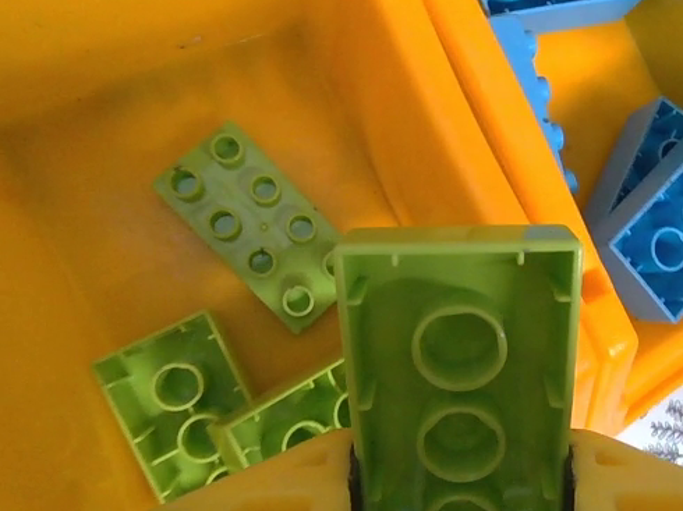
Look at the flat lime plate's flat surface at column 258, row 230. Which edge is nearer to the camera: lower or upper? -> lower
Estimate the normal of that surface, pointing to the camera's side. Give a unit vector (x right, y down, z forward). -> x=0.04, y=-0.11, z=-0.99
